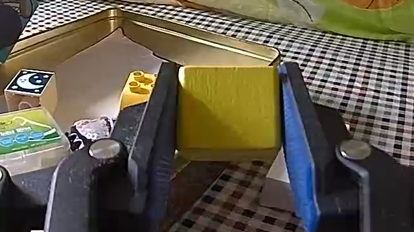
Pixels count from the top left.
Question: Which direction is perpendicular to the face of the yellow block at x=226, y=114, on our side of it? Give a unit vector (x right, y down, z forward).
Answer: [-0.05, -0.22, -0.97]

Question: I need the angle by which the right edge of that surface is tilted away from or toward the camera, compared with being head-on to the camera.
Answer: 0°.

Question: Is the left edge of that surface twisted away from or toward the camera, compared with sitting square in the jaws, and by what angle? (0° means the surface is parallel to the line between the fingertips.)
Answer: Away by 1°.

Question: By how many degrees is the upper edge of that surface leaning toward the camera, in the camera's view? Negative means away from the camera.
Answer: -13

